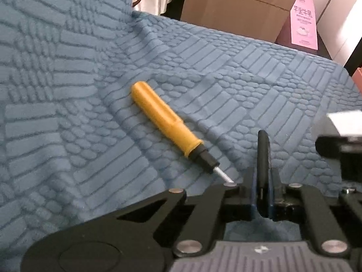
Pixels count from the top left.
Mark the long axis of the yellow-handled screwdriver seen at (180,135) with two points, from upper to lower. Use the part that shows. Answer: (133,85) and (231,183)
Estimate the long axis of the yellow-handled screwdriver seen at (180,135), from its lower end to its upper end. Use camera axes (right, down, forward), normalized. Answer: (-0.66, -0.65, 0.37)
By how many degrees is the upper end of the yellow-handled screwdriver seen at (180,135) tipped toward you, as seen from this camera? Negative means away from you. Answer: -23
